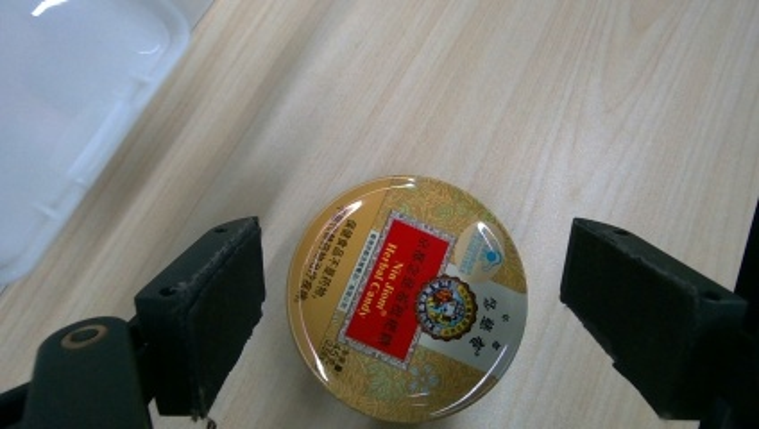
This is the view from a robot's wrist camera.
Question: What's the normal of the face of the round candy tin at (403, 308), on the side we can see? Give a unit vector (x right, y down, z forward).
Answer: (0.08, -0.22, -0.97)

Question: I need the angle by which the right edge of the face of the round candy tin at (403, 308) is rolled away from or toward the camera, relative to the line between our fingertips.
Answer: Away by 5°.

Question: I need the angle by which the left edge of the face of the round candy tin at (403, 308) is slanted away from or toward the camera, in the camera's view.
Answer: Toward by 8°.

